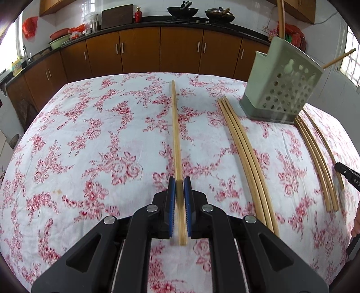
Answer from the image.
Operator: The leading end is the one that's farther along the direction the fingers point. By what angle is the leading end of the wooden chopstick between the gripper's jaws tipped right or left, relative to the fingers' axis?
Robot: left by 4°
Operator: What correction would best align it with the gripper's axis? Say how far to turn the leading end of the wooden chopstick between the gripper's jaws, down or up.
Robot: turn it down by 36°
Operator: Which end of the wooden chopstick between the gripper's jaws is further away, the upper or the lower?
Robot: upper
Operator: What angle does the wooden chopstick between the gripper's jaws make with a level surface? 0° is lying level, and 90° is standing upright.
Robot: 0°
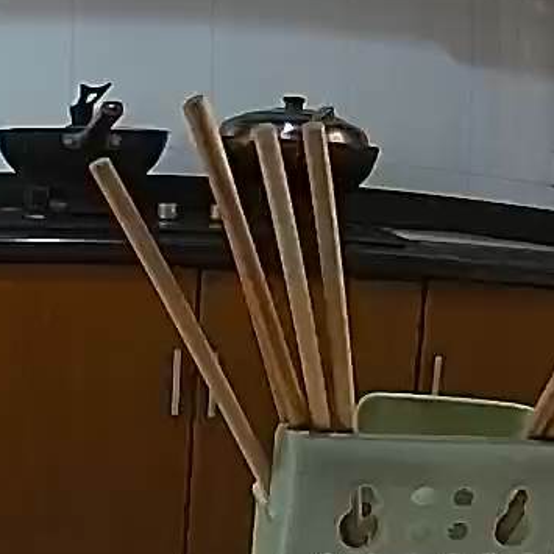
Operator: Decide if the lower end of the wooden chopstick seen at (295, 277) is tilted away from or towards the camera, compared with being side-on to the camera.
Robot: away
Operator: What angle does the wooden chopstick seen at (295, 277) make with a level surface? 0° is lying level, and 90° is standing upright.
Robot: 61°
